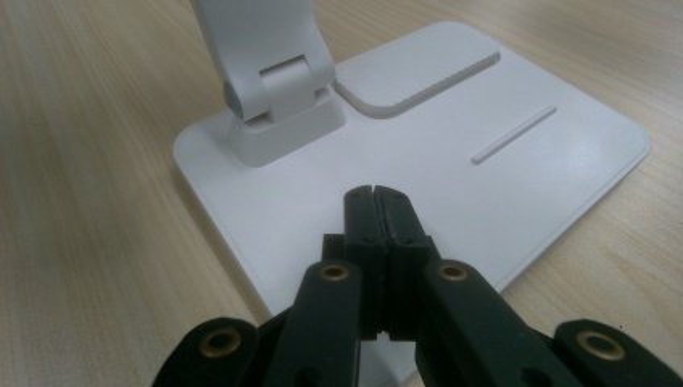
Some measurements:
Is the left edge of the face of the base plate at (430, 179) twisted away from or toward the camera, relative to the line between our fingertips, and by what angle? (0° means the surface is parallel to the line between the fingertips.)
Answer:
1° toward
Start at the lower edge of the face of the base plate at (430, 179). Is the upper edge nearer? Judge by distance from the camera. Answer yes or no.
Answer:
No
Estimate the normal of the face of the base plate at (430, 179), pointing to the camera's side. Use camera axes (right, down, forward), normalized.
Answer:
x=0.02, y=-0.59, z=-0.81
